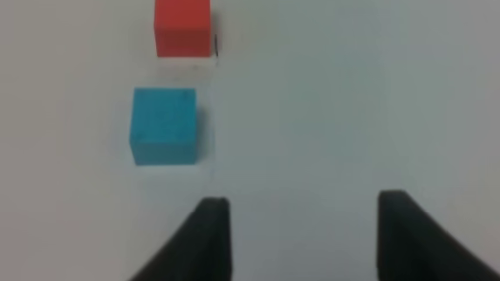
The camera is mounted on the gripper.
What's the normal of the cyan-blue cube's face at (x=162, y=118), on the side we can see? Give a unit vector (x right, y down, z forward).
x=0.12, y=-0.37, z=-0.92
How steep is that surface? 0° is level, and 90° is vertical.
6 deg
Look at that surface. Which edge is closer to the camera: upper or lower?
the lower edge
